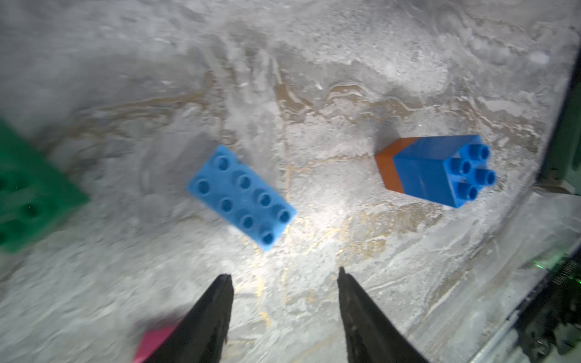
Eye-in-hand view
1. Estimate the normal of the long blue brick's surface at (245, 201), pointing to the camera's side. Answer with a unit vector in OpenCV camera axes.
[0.29, 0.14, -0.94]
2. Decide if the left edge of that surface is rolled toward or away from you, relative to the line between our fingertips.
toward
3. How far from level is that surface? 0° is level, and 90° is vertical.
1 degree
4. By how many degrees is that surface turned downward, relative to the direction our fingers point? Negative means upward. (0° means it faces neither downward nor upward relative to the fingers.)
-21
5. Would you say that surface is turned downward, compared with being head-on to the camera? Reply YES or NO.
YES
